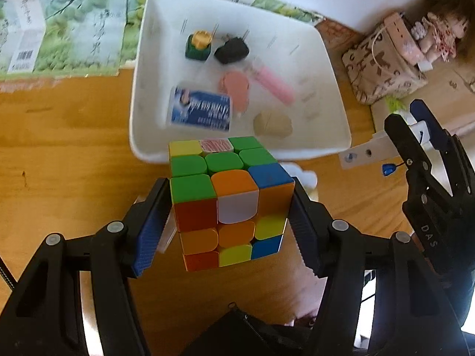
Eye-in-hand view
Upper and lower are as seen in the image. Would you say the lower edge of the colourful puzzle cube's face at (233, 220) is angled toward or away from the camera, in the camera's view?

Away.

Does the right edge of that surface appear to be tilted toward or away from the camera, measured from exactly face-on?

Away.

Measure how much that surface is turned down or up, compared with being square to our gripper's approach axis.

Down by 2 deg.

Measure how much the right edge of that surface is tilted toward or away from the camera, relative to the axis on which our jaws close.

Away by 16 deg.

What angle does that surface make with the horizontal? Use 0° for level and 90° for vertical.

36 deg.

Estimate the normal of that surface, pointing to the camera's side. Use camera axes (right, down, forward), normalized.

x=0.33, y=0.49, z=-0.81

